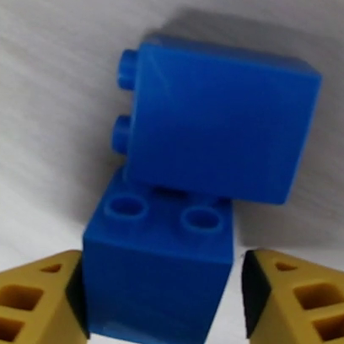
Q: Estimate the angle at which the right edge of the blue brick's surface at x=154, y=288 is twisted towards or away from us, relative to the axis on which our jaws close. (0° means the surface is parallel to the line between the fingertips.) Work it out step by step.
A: Normal (right, down, forward): x=-0.12, y=0.45, z=-0.89
Line between the fingertips: x=1.00, y=-0.01, z=-0.01
Result: Towards by 6 degrees.
